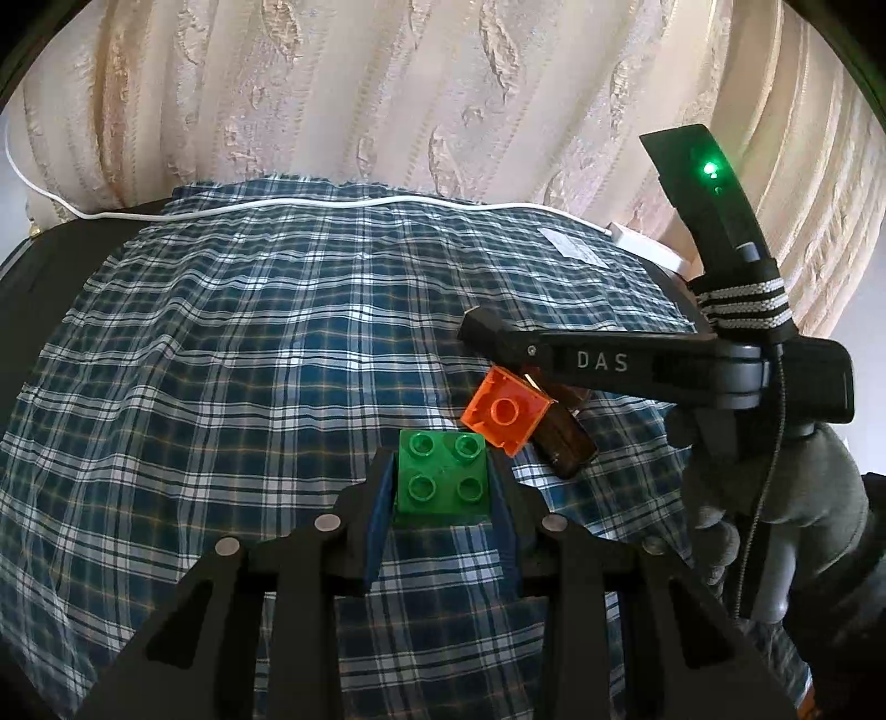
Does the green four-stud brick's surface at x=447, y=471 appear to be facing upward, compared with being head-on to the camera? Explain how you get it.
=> Normal (right, down, forward): [0.10, -0.54, -0.84]
Result: yes
